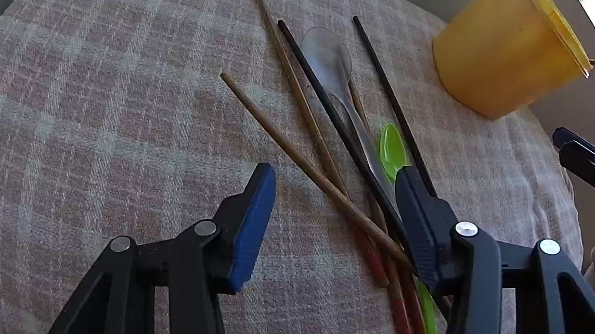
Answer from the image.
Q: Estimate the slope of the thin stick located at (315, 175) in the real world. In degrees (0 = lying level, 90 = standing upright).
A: 3°
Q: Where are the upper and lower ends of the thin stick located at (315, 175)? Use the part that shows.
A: (221, 73) and (417, 270)
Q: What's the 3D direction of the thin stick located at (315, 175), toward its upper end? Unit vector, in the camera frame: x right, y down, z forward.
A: x=-0.69, y=-0.72, z=-0.04
